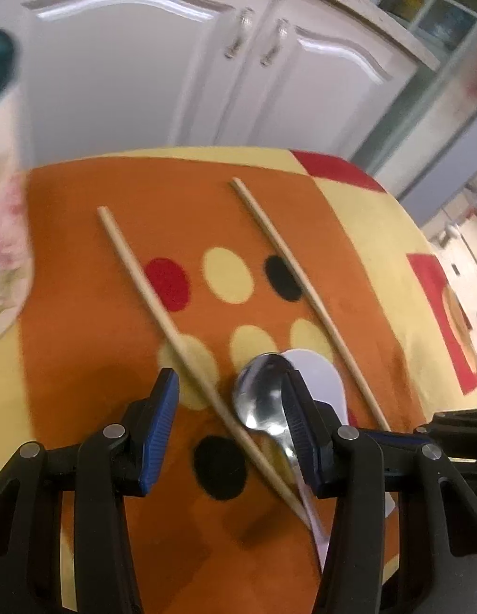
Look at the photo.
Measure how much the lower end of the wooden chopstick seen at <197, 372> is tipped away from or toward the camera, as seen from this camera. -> 6 deg toward.
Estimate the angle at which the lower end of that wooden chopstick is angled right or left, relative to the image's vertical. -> 33 deg right.
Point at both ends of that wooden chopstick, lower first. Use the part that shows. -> <309, 525> and <99, 207>
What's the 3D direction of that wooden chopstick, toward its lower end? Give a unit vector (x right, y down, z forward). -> (0.57, 0.81, -0.18)
